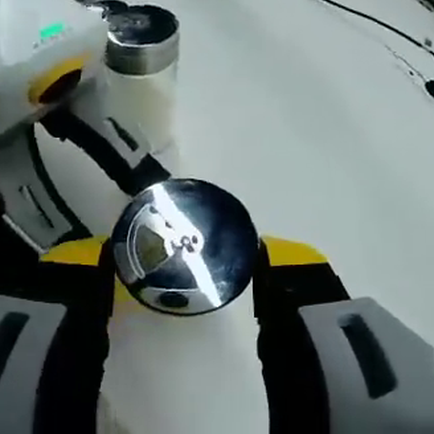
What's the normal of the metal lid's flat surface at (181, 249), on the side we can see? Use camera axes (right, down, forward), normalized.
(0.15, -0.31, -0.94)

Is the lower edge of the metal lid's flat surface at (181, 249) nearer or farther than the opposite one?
Nearer

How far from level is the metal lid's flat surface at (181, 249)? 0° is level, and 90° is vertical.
0°

